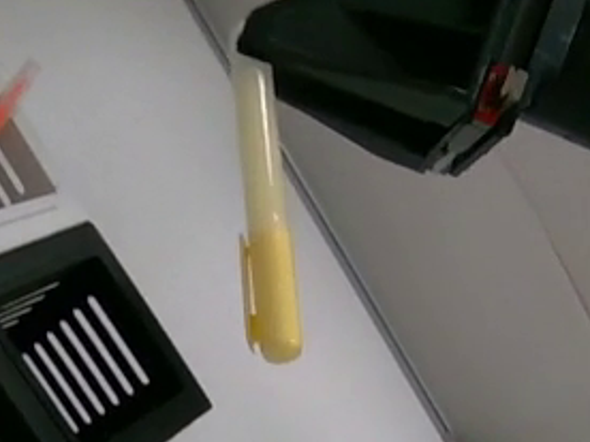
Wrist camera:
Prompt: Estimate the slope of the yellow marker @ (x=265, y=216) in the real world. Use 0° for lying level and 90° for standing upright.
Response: 11°

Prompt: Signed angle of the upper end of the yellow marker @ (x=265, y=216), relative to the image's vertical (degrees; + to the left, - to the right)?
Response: 5

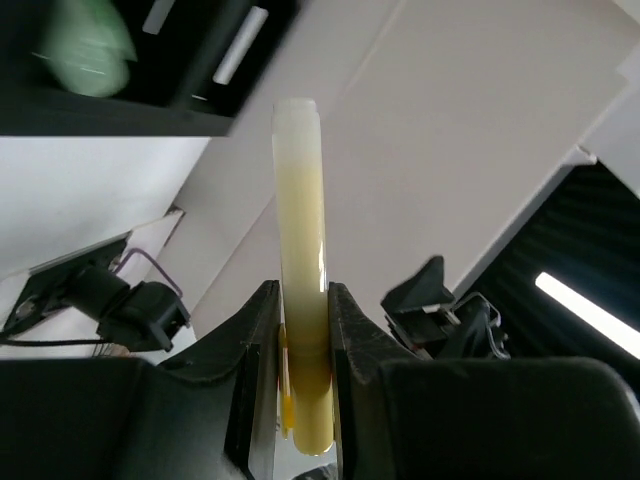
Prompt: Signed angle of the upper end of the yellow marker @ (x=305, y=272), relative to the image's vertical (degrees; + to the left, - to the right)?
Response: 3

